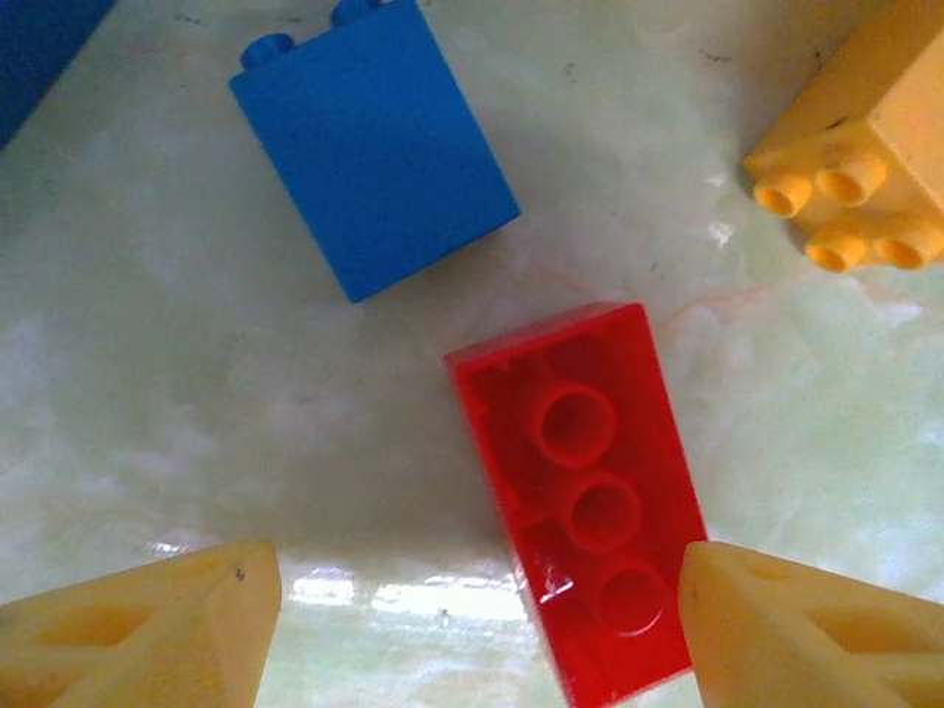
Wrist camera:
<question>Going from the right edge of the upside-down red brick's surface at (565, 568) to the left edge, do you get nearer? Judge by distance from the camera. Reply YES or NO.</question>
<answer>YES</answer>
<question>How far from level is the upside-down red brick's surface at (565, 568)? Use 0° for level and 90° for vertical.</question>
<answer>3 degrees</answer>
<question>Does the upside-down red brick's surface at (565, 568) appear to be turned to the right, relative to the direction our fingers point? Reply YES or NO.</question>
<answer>YES</answer>
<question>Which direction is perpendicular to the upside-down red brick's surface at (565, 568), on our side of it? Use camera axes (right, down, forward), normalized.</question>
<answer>[0.14, 0.05, -0.99]</answer>
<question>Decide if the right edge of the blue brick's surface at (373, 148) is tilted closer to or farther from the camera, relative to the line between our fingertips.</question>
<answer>Farther</answer>
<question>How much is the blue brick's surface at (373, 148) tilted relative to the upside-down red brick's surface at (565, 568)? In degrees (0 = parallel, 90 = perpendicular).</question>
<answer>4 degrees</answer>
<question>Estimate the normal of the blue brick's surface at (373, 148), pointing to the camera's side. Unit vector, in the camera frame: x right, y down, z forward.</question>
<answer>[0.14, 0.11, -0.98]</answer>
